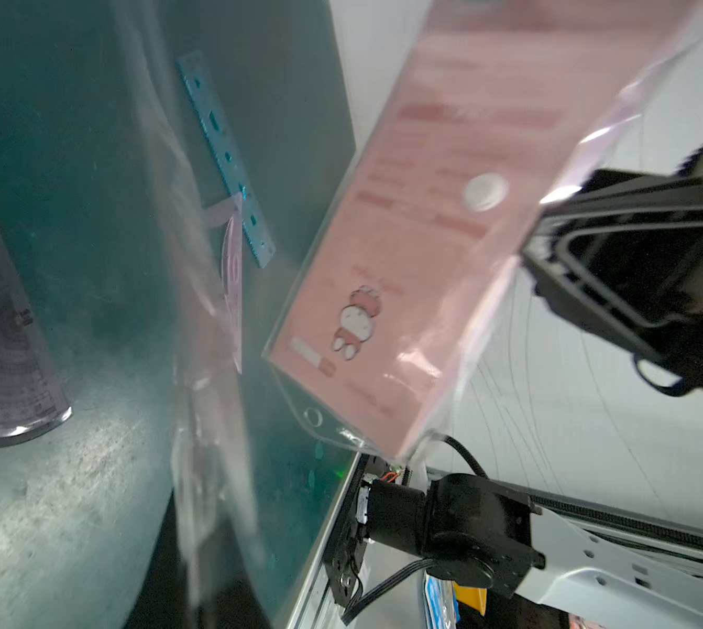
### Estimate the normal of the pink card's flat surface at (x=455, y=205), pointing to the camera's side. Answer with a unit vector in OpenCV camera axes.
[-0.32, -0.06, -0.95]

